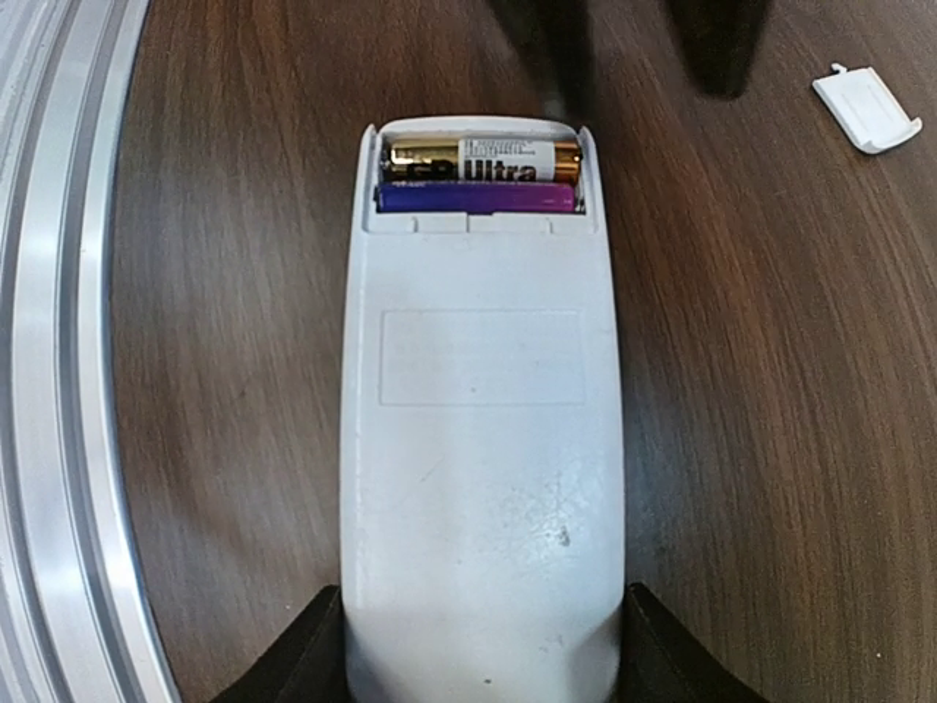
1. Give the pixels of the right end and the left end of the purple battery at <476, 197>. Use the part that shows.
<576, 198> and <376, 200>
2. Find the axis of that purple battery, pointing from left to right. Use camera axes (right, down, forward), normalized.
(1.00, -0.01, 0.01)
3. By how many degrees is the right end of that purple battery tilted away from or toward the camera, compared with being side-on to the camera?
2° away
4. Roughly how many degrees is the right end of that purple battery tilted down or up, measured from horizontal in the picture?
0°
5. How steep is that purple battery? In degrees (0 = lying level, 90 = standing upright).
1°
